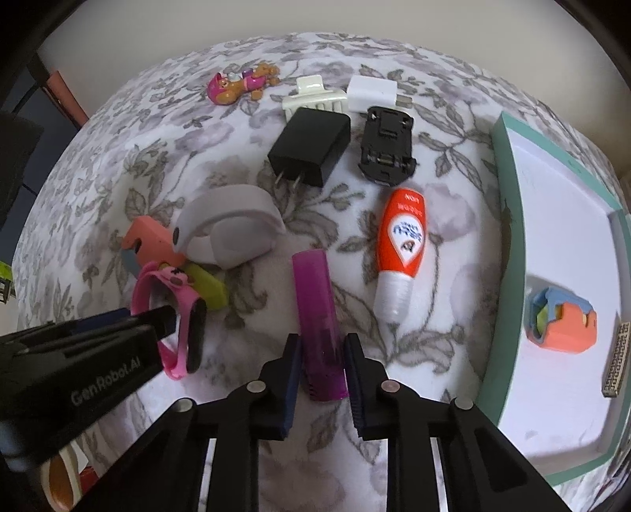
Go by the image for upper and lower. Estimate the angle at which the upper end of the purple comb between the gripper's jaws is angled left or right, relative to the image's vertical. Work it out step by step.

Ends: upper [308, 250]; lower [329, 401]
Result: left by 8 degrees

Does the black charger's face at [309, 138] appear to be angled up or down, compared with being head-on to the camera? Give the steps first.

Normal (right, down, forward): (-0.13, -0.27, -0.95)
Result: up

